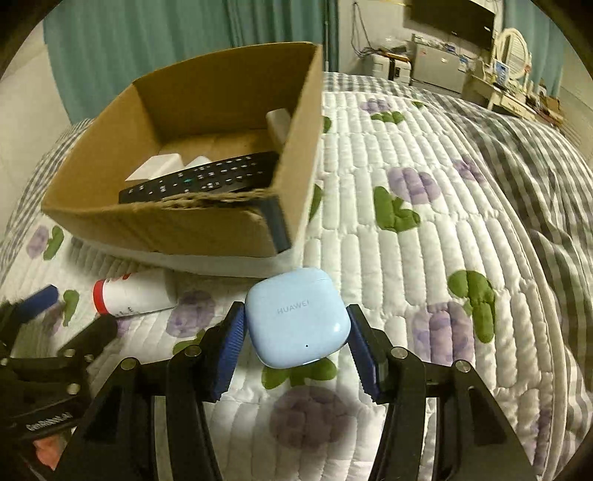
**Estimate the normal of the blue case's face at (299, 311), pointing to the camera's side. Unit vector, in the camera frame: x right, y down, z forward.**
x=-0.07, y=-0.67, z=-0.74

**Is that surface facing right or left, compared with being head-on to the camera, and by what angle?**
Left by 4°.

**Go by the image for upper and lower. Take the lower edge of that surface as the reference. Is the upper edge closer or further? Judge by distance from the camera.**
Further.

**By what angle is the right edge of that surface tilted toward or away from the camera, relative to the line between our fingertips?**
Toward by 4°.

